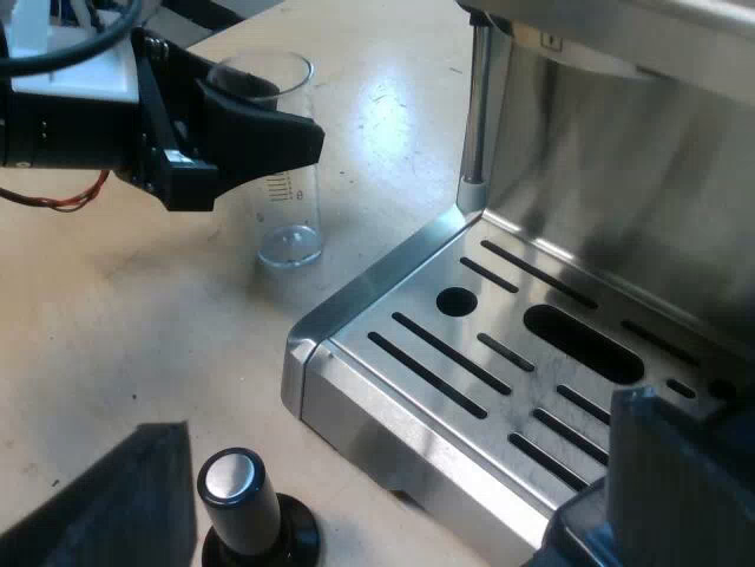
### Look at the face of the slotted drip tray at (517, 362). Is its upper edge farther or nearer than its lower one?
Farther

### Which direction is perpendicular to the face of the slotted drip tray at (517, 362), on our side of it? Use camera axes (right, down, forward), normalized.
x=-0.06, y=-0.69, z=-0.73

